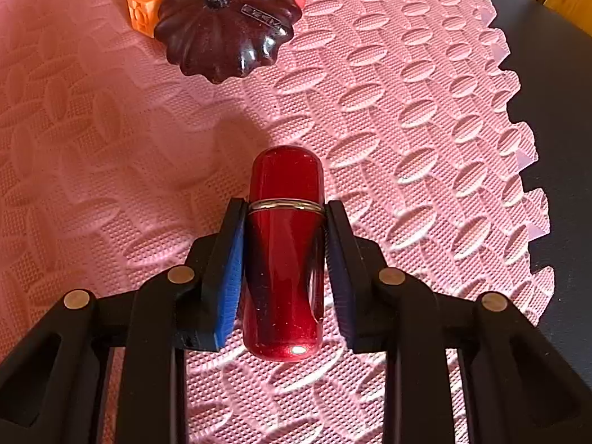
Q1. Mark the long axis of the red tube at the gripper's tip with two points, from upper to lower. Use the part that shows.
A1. x=290, y=146 and x=280, y=362

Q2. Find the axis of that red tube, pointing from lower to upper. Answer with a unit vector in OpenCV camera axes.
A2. (0.03, -0.98, 0.21)

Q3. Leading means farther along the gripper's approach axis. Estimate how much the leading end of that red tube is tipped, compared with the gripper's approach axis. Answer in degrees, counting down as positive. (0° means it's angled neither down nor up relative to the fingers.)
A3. -46

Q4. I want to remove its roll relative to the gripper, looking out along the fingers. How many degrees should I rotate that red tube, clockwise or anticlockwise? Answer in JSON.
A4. {"turn": "anticlockwise", "degrees": 3}

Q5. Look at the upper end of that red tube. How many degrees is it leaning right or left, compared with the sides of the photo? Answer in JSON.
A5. {"direction": "right", "degrees": 2}

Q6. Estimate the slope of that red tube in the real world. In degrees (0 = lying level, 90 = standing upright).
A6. 4°.

